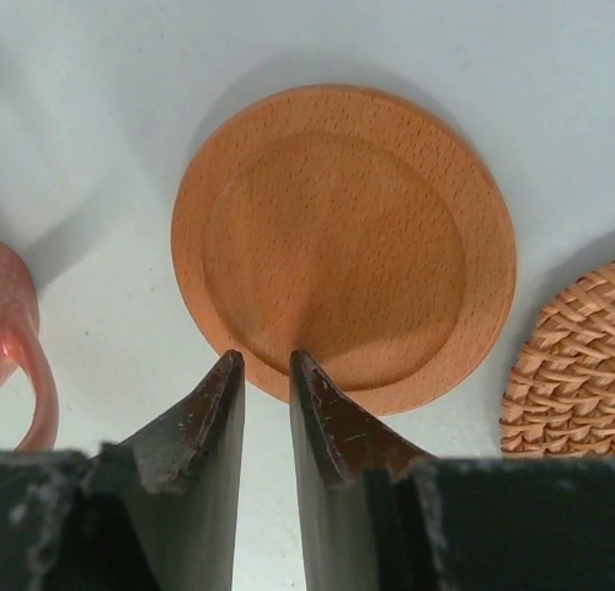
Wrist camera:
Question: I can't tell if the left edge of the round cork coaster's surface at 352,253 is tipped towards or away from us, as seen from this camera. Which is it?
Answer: away

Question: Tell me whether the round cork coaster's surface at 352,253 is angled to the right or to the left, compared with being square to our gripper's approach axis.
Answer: left

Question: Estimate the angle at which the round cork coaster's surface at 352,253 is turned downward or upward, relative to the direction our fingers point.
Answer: 24 deg up

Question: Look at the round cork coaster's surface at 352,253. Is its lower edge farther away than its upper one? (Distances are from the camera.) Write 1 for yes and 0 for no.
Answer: 1

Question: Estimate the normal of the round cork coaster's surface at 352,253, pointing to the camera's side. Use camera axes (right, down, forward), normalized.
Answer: [-0.35, 0.41, -0.84]

